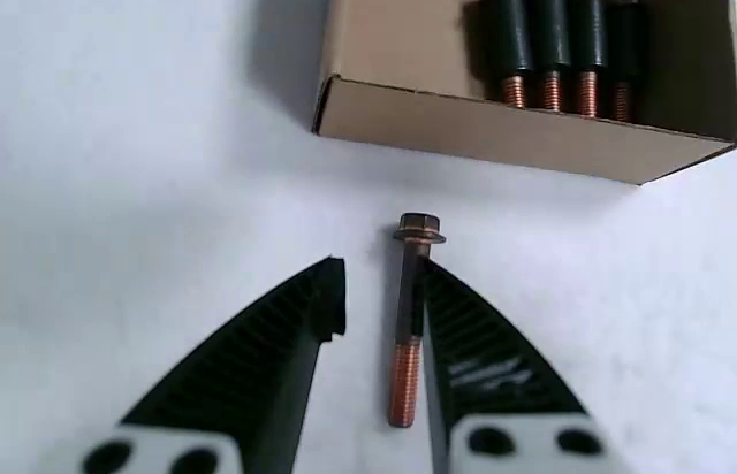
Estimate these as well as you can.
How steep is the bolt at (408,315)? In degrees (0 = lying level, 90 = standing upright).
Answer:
3 degrees
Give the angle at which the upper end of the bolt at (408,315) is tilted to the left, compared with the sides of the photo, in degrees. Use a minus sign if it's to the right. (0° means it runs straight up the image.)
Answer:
-4
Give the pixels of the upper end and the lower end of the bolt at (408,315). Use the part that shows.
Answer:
(415,212) and (401,427)
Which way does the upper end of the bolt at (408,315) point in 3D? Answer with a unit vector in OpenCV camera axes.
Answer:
[0.09, -0.98, 0.17]
